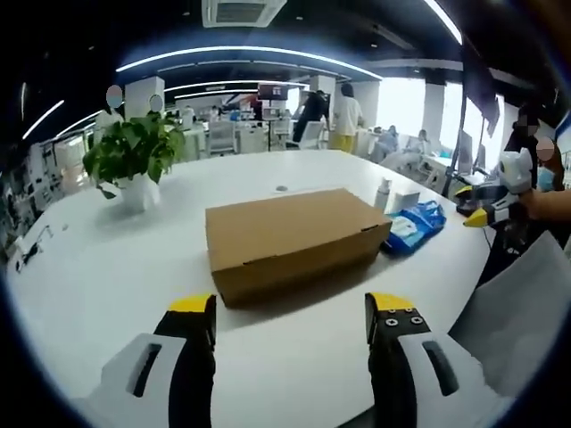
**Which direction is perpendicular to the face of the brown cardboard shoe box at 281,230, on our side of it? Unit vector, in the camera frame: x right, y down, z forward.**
[0.02, -0.85, -0.53]

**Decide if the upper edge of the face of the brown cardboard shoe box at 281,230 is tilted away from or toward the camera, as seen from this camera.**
away from the camera

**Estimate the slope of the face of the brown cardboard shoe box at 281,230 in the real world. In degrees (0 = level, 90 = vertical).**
2 degrees

